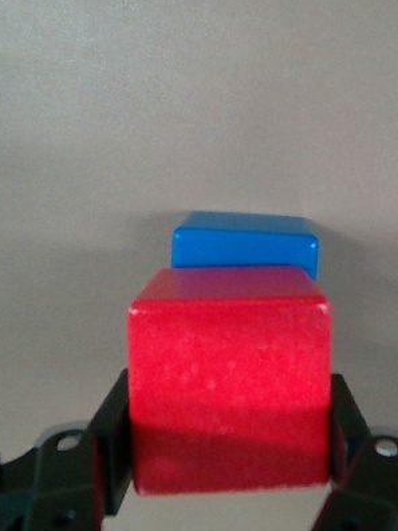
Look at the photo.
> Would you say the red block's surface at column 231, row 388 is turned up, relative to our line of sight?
No
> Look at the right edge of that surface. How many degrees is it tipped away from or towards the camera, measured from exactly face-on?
3 deg towards the camera
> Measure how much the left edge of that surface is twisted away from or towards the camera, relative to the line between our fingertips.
1 deg towards the camera
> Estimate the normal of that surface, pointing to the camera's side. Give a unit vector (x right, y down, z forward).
[-0.11, 0.19, -0.98]
